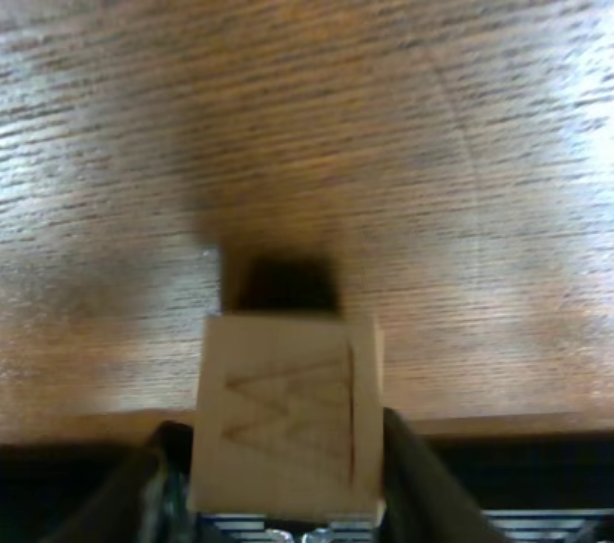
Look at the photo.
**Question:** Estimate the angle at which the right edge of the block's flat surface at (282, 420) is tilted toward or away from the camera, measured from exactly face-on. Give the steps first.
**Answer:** Normal (right, down, forward): (-0.01, -0.20, -0.98)
Result: 3 deg toward.

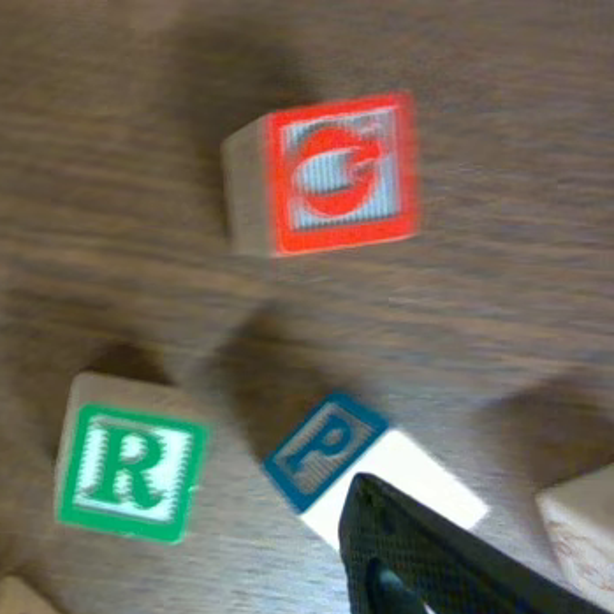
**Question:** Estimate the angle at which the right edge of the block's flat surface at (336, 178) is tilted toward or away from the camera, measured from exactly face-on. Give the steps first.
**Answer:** Normal (right, down, forward): (0.36, 0.15, -0.92)
Result: 23 deg away.

